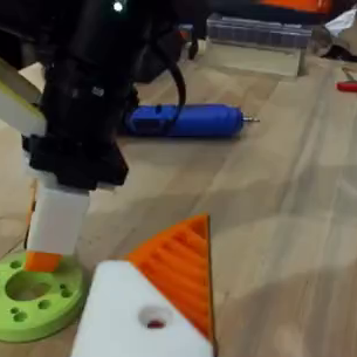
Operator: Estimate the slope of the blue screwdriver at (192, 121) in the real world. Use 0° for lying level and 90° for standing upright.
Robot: 2 deg
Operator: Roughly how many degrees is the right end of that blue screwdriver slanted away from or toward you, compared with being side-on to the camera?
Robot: Toward by 1 deg
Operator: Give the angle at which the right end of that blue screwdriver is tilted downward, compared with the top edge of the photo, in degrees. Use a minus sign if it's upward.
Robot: 0
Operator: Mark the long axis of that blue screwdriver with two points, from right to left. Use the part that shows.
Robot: (258, 121) and (125, 121)
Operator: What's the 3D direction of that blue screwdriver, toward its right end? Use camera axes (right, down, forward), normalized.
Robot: [1.00, -0.01, -0.05]
